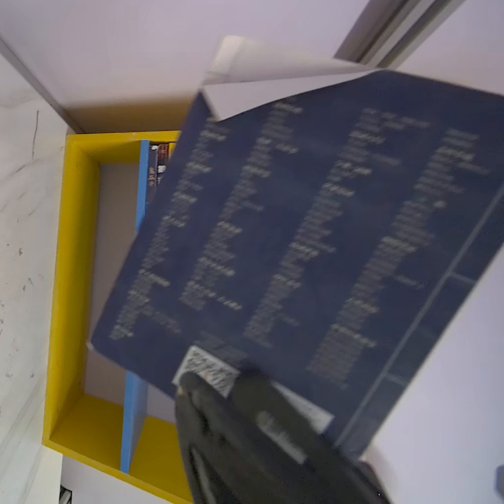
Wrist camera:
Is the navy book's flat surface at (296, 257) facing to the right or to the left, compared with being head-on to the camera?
right
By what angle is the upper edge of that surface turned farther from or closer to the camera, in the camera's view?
closer by 5 degrees
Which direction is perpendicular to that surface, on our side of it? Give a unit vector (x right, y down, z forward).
x=0.17, y=0.08, z=-0.98
